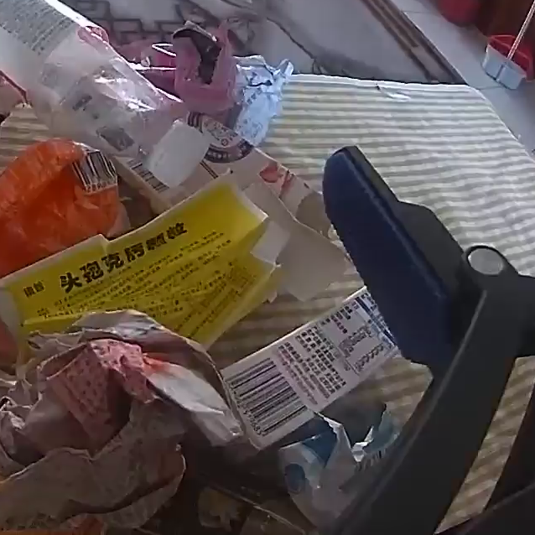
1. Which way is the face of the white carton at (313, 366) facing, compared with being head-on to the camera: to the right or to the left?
To the right.
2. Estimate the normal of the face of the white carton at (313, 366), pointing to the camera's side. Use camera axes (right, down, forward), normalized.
[0.40, -0.55, -0.73]
